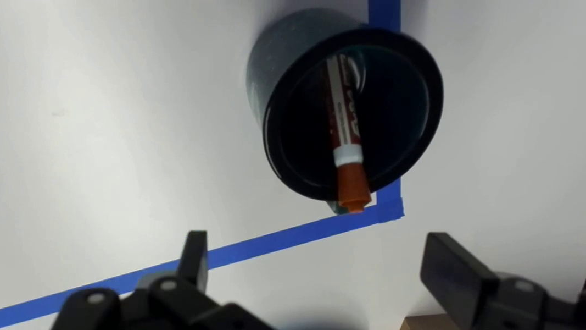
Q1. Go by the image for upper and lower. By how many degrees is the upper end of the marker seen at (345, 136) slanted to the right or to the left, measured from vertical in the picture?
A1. left by 8°

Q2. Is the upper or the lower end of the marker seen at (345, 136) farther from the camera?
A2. upper

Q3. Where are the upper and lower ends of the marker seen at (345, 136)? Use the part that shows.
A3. (333, 56) and (356, 212)

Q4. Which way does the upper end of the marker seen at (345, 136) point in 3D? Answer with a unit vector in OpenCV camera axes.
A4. x=-0.11, y=-0.95, z=0.30

